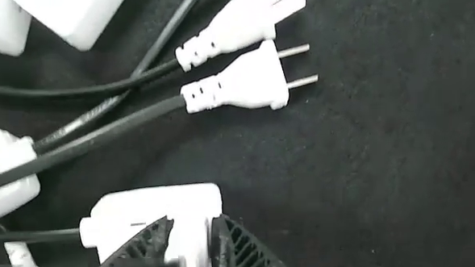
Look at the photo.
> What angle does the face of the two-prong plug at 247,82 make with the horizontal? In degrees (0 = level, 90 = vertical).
9 degrees
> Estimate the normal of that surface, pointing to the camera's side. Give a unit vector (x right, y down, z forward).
x=-0.01, y=0.19, z=-0.98
